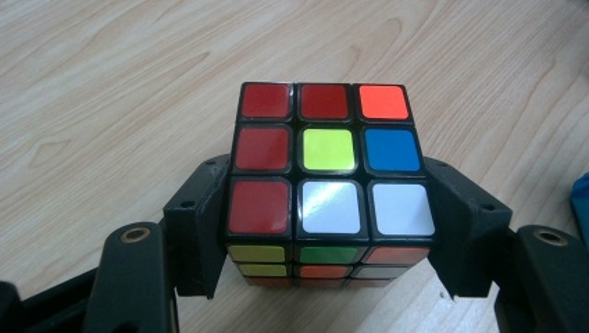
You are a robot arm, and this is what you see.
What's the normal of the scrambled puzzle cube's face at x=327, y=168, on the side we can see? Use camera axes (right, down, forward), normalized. x=0.01, y=-0.46, z=-0.89
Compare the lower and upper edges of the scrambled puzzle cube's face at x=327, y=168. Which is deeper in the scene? The upper edge
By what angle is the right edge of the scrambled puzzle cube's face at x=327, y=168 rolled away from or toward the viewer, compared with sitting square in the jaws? 1 deg away from the viewer
